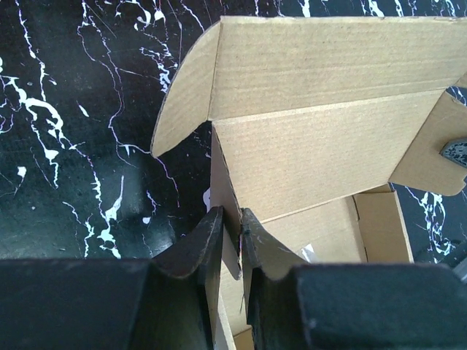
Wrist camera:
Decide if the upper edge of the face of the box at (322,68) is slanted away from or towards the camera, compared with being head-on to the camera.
towards the camera
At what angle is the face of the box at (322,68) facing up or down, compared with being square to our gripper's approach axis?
1 degree down
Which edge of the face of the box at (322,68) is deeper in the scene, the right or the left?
the right edge
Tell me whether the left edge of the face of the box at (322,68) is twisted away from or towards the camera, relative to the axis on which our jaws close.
towards the camera
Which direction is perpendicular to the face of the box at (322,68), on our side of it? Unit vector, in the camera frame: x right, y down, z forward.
(0.37, 0.72, -0.59)
